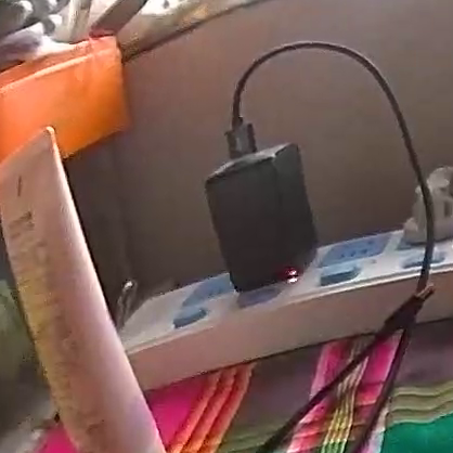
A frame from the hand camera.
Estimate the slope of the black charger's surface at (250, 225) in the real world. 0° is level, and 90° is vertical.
89°
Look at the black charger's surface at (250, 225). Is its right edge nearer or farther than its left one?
nearer
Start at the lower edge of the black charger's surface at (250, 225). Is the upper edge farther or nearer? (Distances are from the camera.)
nearer
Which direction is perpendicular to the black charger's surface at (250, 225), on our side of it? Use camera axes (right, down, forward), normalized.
(-0.27, 0.26, -0.93)
